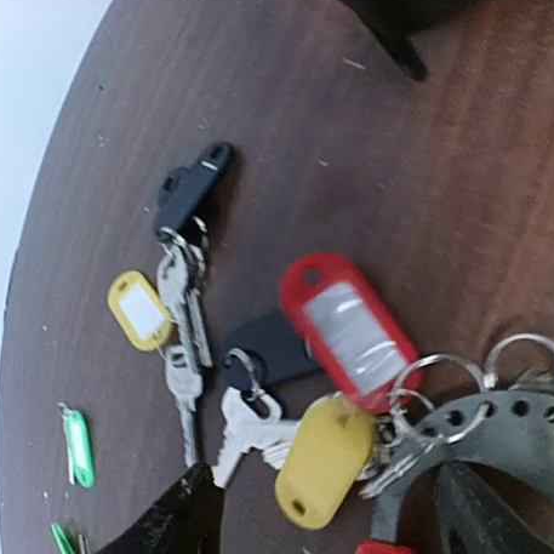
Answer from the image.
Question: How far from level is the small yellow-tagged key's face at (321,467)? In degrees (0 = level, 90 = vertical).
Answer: 0 degrees

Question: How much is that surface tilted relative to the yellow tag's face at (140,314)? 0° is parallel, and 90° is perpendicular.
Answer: 19 degrees

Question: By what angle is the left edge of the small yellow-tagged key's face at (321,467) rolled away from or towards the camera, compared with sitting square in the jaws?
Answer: 32 degrees away

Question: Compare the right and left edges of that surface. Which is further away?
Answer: left

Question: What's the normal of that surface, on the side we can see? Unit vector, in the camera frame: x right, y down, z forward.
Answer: [-0.64, -0.12, -0.76]

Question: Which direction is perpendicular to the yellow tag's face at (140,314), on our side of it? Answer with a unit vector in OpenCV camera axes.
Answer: [-0.42, -0.37, -0.83]

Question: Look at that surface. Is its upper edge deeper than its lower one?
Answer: yep

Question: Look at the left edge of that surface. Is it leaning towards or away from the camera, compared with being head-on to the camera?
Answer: away

